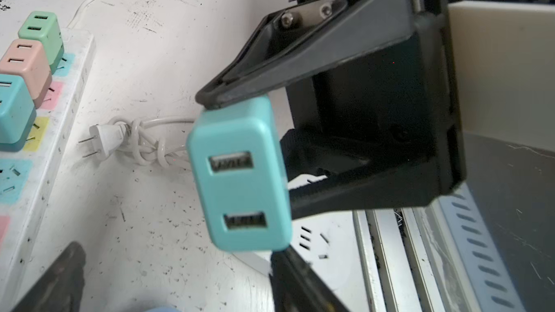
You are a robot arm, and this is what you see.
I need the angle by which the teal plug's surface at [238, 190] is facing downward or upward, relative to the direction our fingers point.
Up by 12°
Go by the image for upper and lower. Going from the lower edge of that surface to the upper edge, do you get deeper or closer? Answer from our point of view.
Closer
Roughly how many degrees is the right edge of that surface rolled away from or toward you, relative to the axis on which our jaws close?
Toward by 15°
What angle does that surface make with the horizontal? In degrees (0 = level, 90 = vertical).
60°
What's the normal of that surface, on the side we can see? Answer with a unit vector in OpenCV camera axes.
[0.08, 0.43, -0.90]
